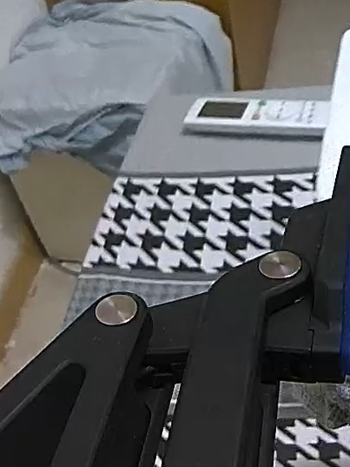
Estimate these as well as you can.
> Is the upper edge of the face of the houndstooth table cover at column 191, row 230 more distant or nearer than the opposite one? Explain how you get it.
Normal (right, down, forward): [-0.24, -0.70, -0.67]
Result: More distant.
